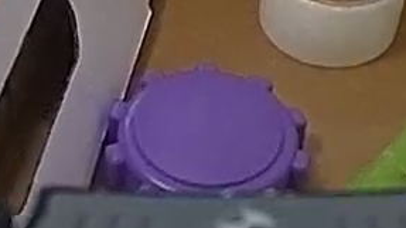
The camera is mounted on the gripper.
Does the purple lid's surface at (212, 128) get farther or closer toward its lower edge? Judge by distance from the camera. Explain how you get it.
Normal (right, down, forward): [0.05, -0.66, -0.75]
Result: Closer.
